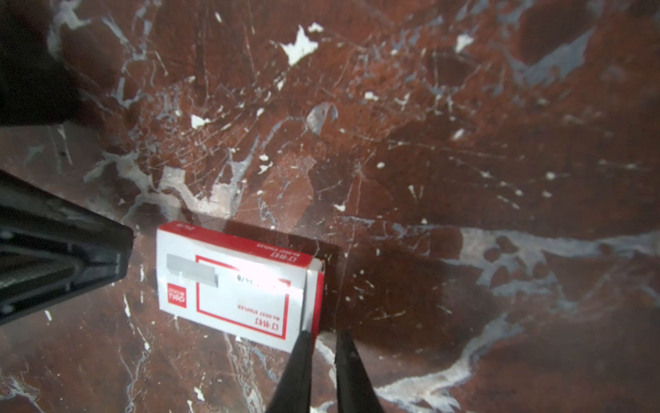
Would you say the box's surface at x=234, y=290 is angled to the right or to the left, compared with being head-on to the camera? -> to the left
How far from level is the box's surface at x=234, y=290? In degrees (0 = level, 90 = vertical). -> 0 deg
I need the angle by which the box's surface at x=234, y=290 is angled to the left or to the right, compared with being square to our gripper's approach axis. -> 14 deg to the left
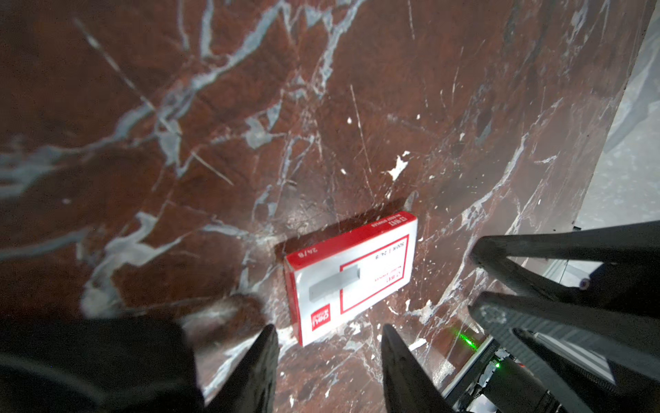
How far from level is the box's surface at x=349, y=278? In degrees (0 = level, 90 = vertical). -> 2 deg
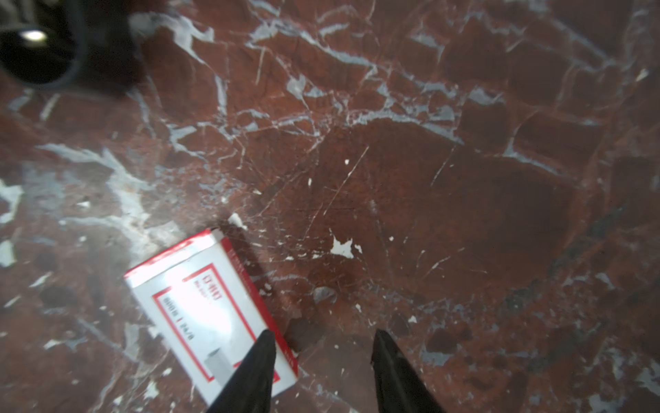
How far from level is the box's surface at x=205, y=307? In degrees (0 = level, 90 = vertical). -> 1 deg
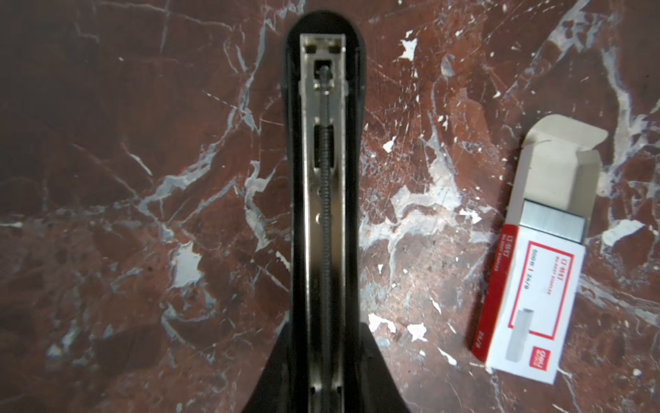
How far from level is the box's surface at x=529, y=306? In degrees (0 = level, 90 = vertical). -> 1 deg
